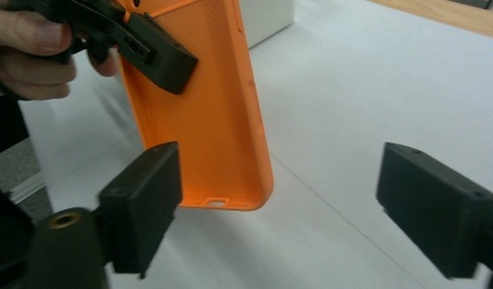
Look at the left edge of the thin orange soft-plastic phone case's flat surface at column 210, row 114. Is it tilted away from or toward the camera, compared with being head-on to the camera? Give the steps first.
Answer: Normal (right, down, forward): [-0.40, 0.36, -0.84]
Result: Away.
